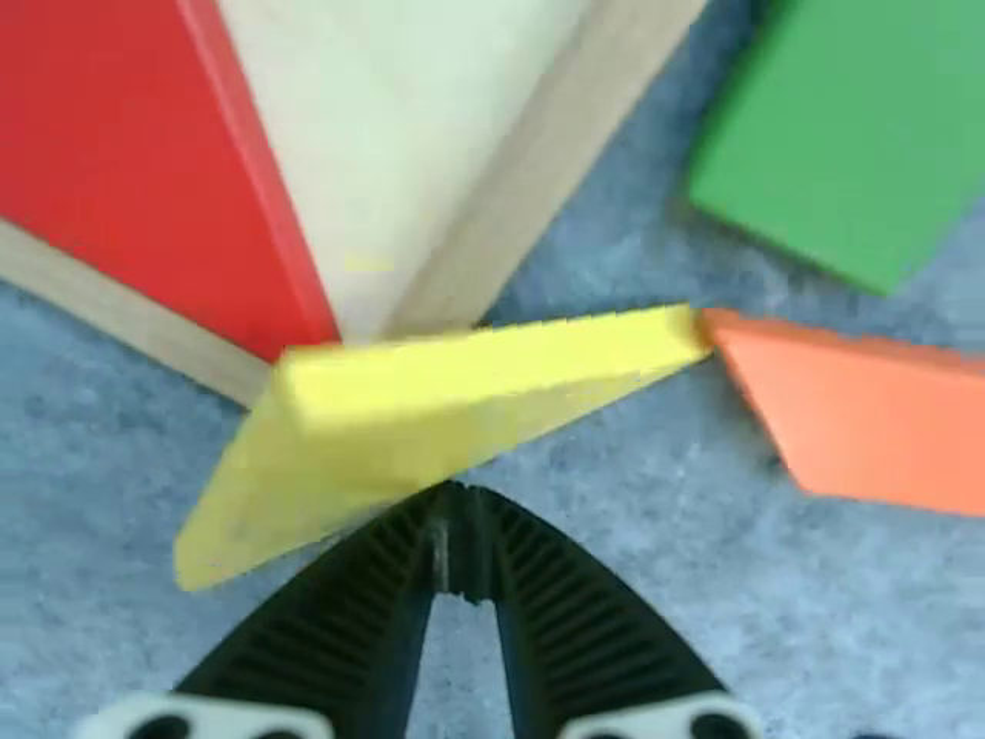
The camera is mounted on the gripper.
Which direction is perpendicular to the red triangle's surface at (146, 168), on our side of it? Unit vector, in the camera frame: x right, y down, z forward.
(-0.06, 0.52, -0.85)
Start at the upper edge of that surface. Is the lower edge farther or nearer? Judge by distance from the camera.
farther
